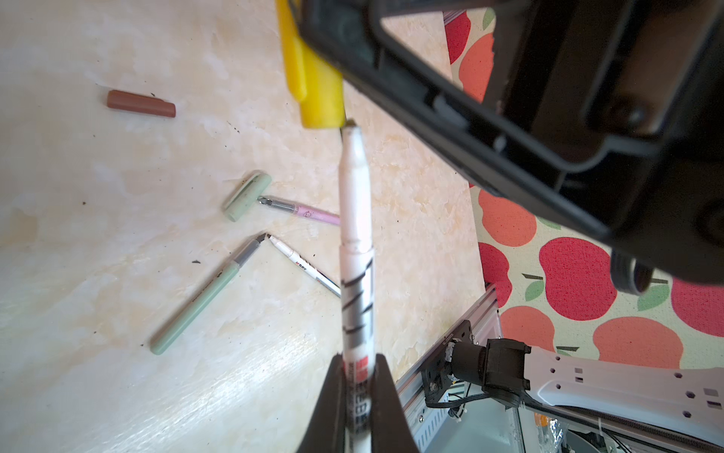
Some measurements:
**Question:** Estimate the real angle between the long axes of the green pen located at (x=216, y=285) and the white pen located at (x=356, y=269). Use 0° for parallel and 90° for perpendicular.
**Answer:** 56 degrees

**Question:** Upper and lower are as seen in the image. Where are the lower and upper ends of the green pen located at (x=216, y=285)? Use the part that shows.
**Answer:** (x=153, y=353) and (x=265, y=233)

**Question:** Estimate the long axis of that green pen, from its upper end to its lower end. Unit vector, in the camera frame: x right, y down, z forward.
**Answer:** [-0.49, 0.68, -0.54]

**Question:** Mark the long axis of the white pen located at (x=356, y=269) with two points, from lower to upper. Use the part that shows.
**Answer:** (x=360, y=452) and (x=354, y=119)

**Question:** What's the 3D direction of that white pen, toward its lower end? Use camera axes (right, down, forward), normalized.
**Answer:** [0.02, 0.98, 0.19]

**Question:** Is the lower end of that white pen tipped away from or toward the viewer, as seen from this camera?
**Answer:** away from the viewer

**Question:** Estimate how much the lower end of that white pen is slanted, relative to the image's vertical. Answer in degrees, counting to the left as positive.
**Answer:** -1

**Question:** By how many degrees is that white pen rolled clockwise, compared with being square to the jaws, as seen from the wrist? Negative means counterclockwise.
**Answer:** -1

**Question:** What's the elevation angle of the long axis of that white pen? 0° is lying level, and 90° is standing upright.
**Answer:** 13 degrees

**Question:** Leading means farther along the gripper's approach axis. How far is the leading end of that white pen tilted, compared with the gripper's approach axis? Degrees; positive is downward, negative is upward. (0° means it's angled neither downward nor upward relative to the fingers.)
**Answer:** -73

